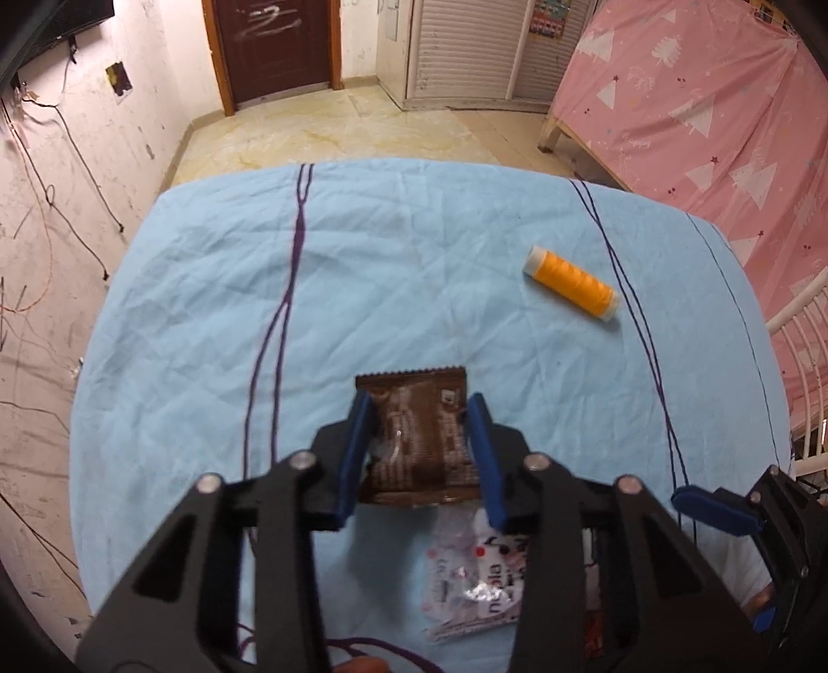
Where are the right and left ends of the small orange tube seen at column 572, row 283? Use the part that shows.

column 615, row 311 and column 528, row 256

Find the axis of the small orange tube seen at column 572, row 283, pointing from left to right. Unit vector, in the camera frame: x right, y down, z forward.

x=0.86, y=0.50, z=-0.13

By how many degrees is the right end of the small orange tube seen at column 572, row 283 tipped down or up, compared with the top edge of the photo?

32° down

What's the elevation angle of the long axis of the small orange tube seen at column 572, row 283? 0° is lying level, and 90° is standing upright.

2°

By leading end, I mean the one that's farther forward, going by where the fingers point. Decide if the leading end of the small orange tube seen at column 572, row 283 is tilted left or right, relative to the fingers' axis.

left

